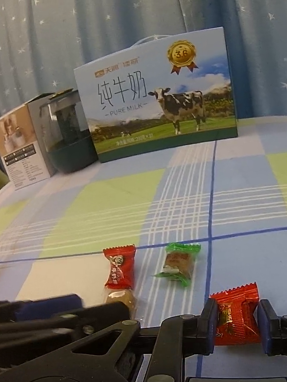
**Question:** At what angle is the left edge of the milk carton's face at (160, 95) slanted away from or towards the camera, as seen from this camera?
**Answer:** 14 degrees away

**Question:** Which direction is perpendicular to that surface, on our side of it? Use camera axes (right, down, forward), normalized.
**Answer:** [-0.27, 0.46, -0.84]

